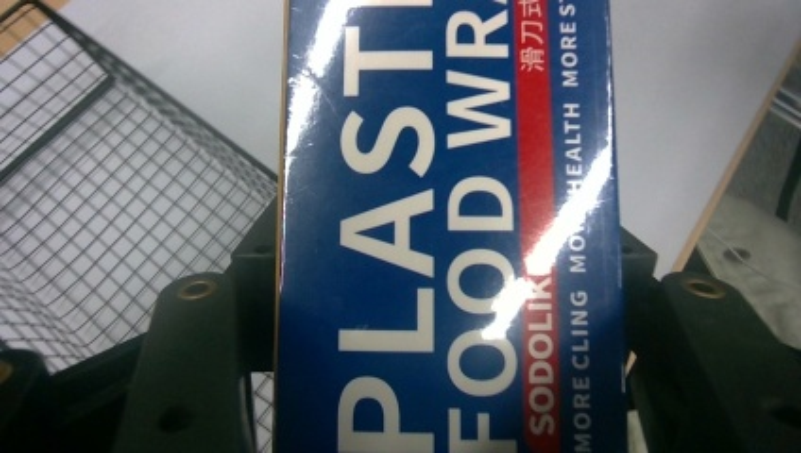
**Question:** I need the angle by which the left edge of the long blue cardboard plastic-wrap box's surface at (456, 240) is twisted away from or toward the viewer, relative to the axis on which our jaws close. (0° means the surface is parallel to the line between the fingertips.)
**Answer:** 2° away

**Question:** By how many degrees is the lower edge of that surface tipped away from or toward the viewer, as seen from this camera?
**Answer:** 5° toward

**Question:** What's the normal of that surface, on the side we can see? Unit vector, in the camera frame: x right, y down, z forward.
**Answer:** (-0.04, -0.12, -0.99)

